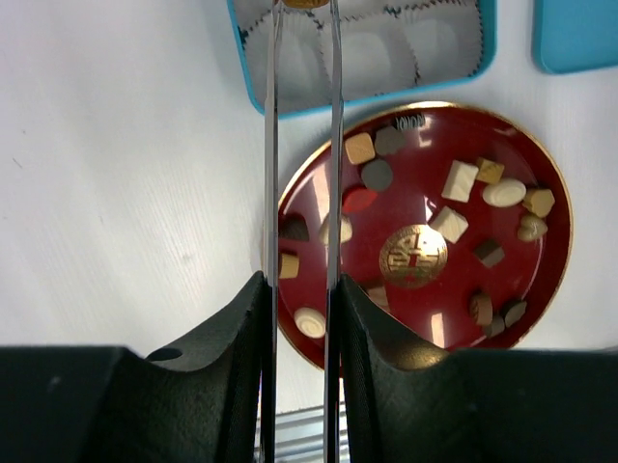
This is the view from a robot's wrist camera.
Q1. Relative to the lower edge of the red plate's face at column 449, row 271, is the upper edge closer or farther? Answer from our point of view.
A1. closer

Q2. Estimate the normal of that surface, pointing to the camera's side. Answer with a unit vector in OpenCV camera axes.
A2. x=0.06, y=0.35, z=-0.94

